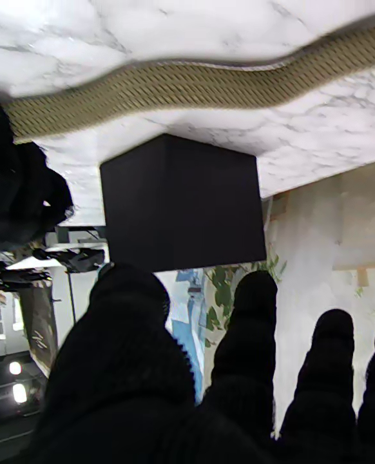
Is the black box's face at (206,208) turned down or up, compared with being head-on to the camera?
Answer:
Up
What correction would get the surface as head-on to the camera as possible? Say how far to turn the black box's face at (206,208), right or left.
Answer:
Turn it 37° left
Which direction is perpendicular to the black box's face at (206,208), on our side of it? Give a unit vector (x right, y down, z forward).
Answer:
(0.56, -0.10, -0.82)
